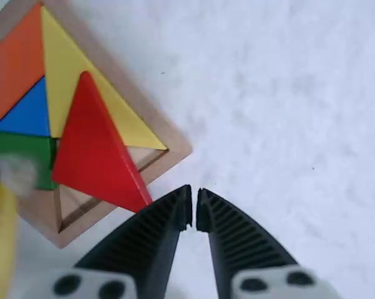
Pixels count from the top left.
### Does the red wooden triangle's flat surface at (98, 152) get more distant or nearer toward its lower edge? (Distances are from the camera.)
more distant

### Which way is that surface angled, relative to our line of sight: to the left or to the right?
to the left

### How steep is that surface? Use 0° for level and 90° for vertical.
2 degrees

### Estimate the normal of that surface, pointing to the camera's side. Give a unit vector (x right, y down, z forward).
x=-0.13, y=0.42, z=-0.90

